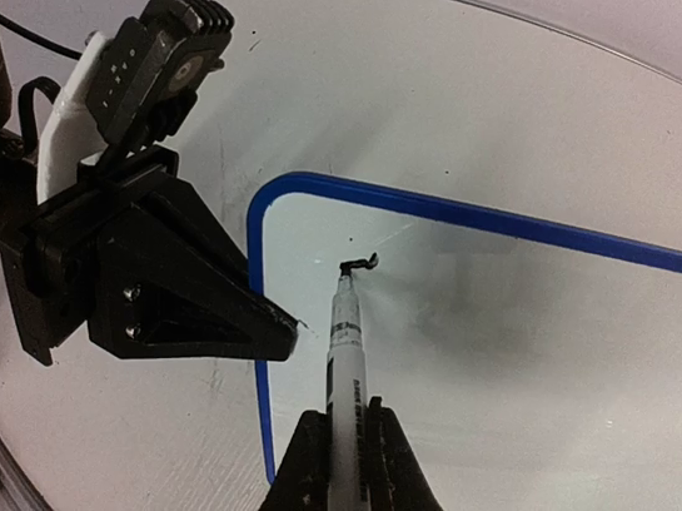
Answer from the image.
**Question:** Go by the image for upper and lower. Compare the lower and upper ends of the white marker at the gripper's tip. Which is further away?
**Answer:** the upper end

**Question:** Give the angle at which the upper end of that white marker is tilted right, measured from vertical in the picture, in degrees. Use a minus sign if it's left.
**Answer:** -1

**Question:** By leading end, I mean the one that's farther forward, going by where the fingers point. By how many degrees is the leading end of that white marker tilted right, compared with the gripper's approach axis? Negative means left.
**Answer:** 0

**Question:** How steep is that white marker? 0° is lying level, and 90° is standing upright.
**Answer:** 36 degrees

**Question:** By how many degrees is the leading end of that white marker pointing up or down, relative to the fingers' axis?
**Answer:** 4 degrees down

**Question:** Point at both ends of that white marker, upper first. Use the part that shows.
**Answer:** (345, 253) and (350, 510)

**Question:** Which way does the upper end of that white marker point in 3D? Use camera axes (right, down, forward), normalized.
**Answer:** x=0.00, y=-0.47, z=0.88

